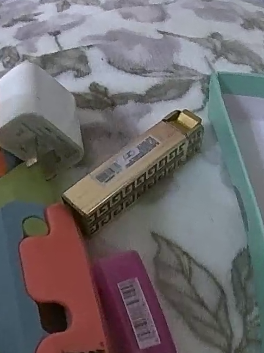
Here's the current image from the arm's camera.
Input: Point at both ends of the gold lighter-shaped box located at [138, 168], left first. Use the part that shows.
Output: [75, 219] and [200, 118]
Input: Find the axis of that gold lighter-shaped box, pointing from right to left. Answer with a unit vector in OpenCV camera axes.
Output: x=-0.69, y=0.57, z=-0.44
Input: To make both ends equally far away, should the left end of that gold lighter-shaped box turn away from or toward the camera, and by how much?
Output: turn it 30 degrees away from the camera
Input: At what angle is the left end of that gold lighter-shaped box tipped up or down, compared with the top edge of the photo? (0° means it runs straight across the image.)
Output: 39 degrees down
